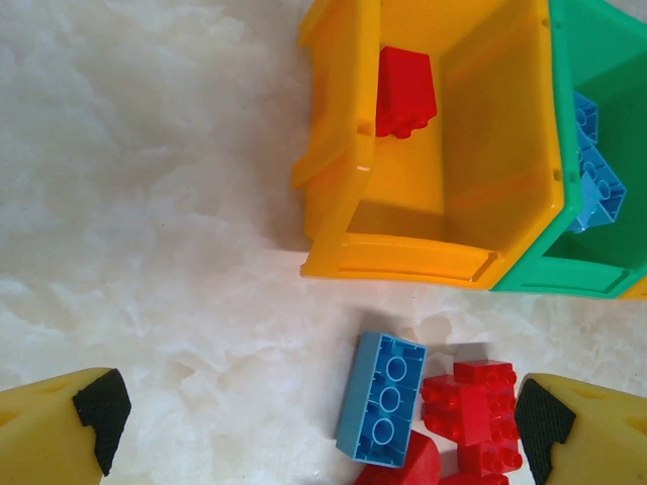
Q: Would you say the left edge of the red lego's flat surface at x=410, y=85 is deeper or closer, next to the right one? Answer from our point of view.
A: closer
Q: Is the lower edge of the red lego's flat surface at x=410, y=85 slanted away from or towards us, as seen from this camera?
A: towards
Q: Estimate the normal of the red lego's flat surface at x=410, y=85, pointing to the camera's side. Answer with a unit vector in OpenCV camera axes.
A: [0.38, -0.14, -0.91]
